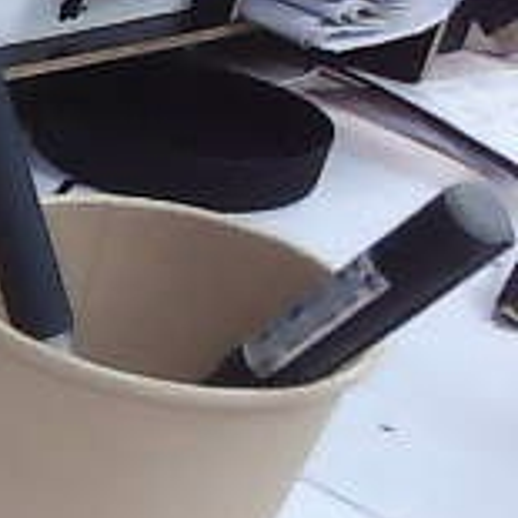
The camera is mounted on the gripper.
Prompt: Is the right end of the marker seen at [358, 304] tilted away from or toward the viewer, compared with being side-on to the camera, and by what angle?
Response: Toward by 40°

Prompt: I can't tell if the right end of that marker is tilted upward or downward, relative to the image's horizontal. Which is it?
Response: Up

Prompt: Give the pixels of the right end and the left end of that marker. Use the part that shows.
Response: [502, 200] and [224, 399]

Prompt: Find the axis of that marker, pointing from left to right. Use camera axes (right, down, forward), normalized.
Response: x=0.56, y=-0.51, z=-0.65

